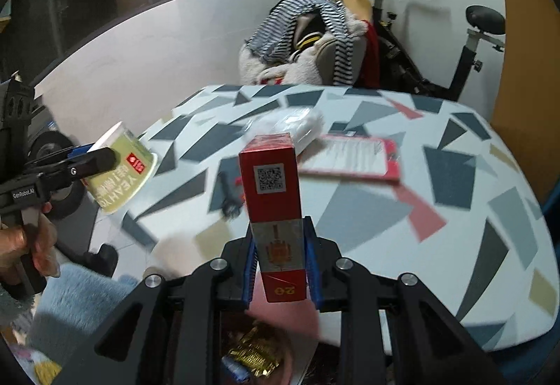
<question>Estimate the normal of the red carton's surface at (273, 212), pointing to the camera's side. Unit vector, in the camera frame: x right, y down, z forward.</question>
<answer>(-0.01, 0.40, -0.92)</answer>
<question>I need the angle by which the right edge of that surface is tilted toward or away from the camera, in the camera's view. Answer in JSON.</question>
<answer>{"direction": "toward", "degrees": 2}</answer>
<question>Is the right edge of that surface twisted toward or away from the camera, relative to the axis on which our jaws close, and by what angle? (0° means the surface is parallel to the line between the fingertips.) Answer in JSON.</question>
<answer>{"direction": "none", "degrees": 0}</answer>
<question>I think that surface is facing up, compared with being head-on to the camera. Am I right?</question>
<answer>no</answer>
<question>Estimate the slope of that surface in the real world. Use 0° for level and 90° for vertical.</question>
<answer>68°</answer>
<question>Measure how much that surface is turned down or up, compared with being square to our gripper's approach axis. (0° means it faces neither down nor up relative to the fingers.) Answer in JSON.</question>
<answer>{"direction": "down", "degrees": 3}</answer>
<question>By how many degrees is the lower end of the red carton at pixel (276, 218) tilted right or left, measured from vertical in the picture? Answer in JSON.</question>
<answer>{"direction": "right", "degrees": 7}</answer>
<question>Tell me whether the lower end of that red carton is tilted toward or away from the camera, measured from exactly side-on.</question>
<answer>away</answer>
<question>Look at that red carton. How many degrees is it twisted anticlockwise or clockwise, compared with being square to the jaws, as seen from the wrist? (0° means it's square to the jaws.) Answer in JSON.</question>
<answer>{"direction": "anticlockwise", "degrees": 6}</answer>
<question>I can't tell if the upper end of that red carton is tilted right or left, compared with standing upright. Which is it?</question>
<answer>right</answer>
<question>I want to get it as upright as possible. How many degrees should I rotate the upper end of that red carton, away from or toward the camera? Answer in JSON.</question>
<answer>{"turn": "toward", "degrees": 21}</answer>
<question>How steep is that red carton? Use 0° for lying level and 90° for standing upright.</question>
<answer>67°</answer>
